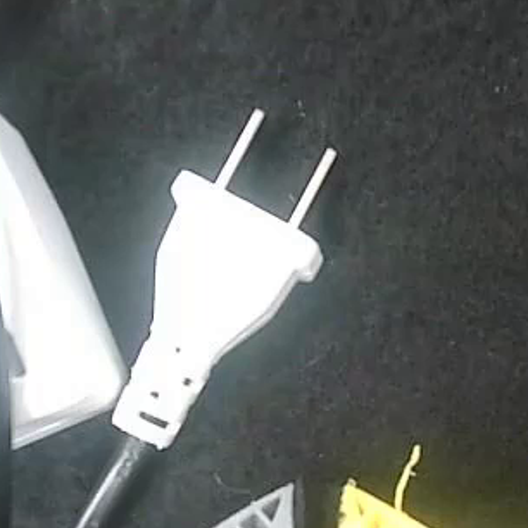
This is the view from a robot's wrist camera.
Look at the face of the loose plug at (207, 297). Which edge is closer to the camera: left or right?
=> Right.
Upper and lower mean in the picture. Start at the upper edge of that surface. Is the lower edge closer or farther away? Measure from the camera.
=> Closer.
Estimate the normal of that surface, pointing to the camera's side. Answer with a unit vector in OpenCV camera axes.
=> [-0.16, -0.19, -0.97]
